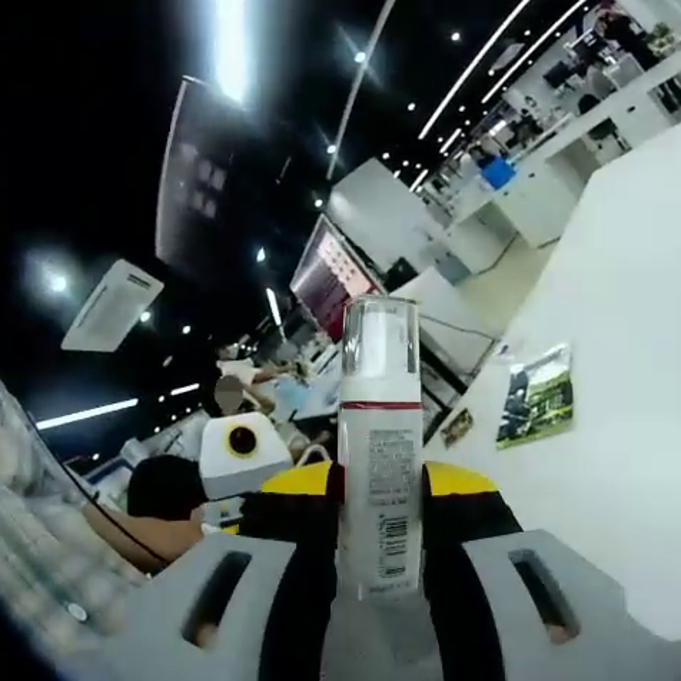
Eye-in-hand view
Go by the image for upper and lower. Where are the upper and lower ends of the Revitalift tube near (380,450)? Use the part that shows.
(379,296) and (380,600)

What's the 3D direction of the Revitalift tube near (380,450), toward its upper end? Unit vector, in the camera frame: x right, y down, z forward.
x=0.03, y=-0.98, z=0.21

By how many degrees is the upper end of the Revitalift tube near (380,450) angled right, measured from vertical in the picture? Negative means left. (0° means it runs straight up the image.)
0

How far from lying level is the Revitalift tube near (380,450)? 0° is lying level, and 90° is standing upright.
40°.

